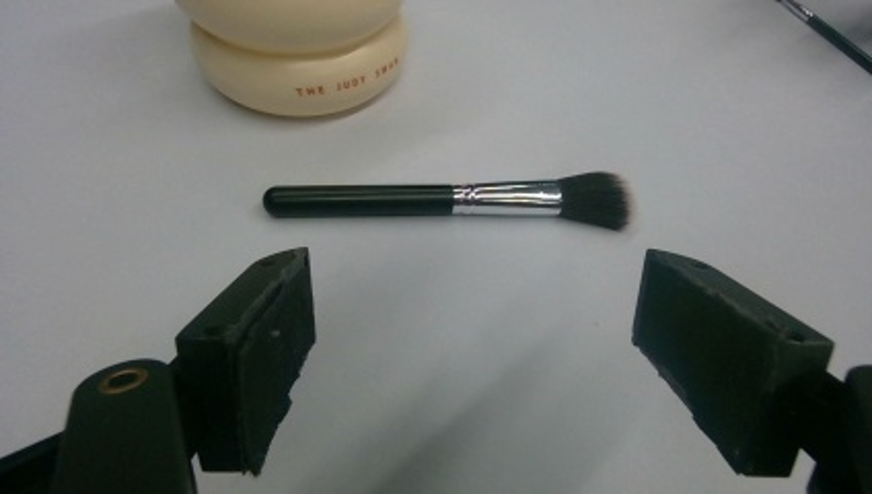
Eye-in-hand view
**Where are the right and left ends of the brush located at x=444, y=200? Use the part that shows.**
x=628, y=198 and x=264, y=202

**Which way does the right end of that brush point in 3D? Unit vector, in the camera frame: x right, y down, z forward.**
[0.99, -0.03, 0.13]

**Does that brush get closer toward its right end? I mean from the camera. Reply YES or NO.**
NO

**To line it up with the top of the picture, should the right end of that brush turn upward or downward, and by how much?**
Turn it 1° downward

